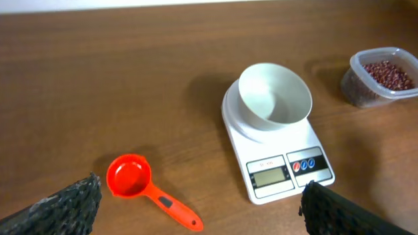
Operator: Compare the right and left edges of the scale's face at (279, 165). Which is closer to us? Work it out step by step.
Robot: Normal (right, down, forward): (0.19, -0.42, -0.89)
Result: The left edge.
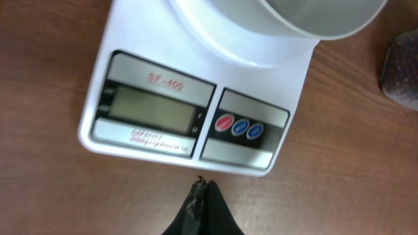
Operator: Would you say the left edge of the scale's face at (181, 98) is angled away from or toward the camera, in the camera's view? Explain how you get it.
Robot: Normal (right, down, forward): (0.38, 0.24, -0.89)
Result: Toward the camera.
